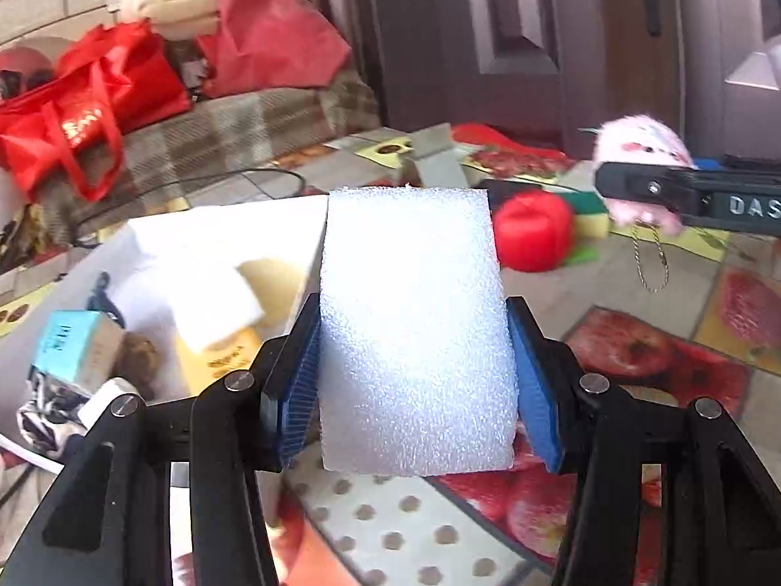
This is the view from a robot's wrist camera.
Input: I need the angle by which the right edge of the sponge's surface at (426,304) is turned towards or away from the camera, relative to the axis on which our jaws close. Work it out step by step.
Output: Normal (right, down, forward): [0.01, -0.42, -0.91]
Line between the fingertips: [1.00, 0.01, -0.04]
Result: away from the camera by 3 deg
